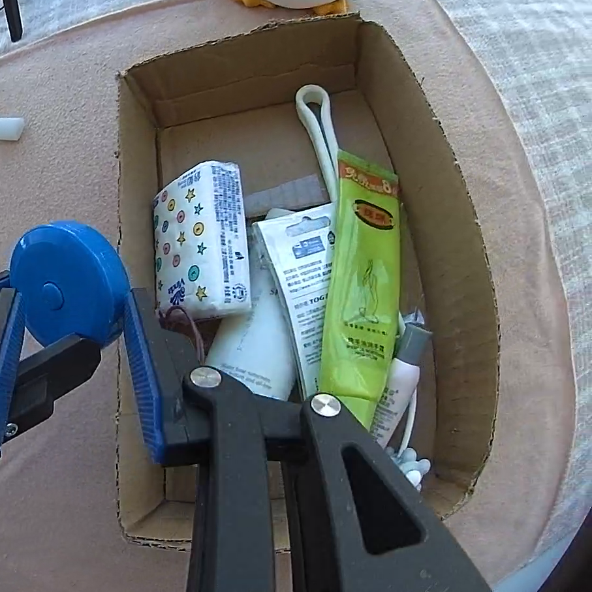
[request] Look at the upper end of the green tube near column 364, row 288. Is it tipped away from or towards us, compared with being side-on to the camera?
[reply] away
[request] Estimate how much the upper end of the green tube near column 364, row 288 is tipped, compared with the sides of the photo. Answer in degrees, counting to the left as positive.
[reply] -6
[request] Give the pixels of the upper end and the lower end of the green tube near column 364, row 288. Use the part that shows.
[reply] column 366, row 149 and column 338, row 426
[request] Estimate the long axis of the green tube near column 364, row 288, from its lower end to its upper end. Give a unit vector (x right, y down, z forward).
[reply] [0.17, -0.88, 0.44]
